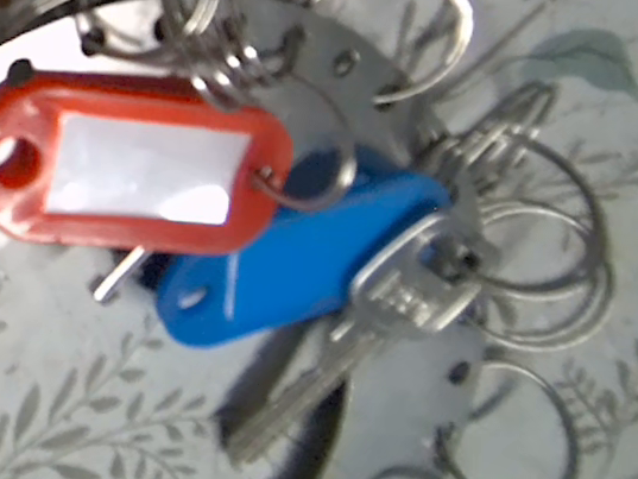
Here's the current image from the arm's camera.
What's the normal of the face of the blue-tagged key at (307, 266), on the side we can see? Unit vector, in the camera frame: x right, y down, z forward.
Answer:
[0.63, 0.55, -0.55]
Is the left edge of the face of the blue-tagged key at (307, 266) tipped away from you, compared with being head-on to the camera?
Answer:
No
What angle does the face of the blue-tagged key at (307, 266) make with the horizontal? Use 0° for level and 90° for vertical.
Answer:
7°
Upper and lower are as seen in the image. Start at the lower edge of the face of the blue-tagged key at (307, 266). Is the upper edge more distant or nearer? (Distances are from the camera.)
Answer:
Nearer
